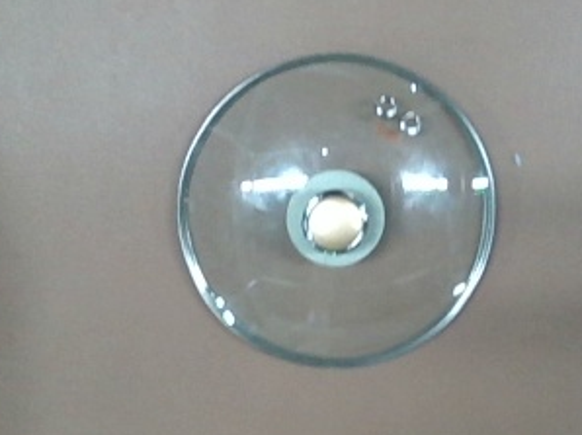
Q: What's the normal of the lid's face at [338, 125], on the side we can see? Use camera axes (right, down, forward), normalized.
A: (-0.04, 0.12, -0.99)
